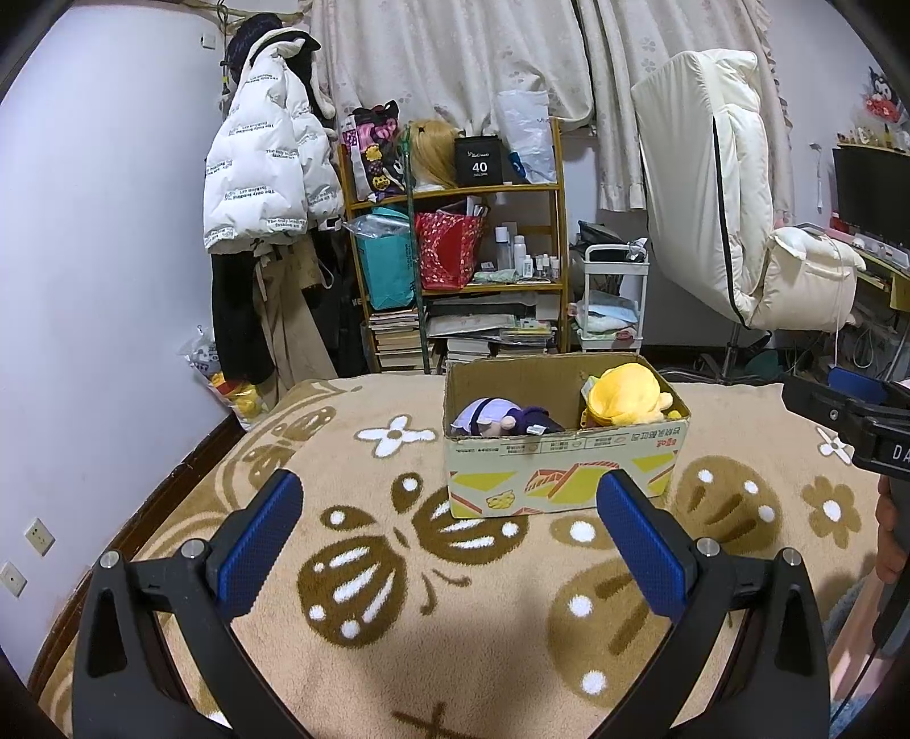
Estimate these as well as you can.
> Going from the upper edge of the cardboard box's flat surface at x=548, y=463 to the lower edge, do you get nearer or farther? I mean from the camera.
farther
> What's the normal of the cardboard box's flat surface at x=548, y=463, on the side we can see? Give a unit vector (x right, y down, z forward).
(-0.01, 0.49, -0.87)
